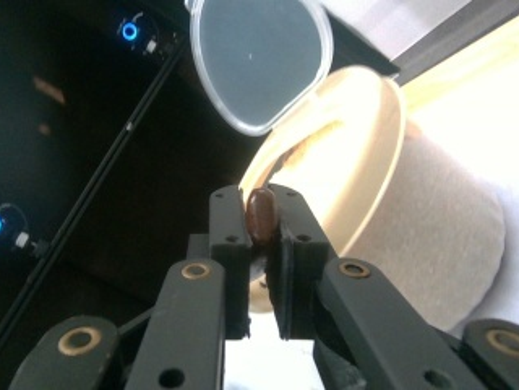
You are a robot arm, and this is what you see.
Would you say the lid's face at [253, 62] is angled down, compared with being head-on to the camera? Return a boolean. True
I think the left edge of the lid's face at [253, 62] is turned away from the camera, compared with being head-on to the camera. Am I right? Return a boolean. True
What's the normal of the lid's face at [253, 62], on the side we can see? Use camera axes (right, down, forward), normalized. [-0.64, 0.58, -0.50]
